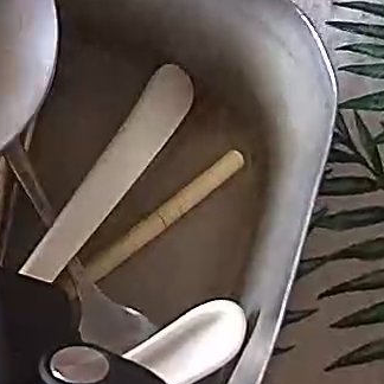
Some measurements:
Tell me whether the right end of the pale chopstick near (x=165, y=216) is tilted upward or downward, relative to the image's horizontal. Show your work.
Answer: Ends: right (x=242, y=153); left (x=86, y=276)
Result: Upward
